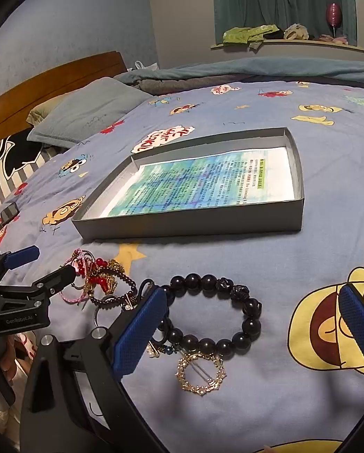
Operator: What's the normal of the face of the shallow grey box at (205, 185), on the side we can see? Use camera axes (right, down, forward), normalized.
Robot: (-0.36, -0.70, -0.62)
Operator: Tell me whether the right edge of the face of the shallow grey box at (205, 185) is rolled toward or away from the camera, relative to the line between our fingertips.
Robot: Toward.
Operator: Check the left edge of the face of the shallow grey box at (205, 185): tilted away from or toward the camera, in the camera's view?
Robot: Away.
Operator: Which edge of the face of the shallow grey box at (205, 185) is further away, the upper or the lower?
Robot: The upper edge.
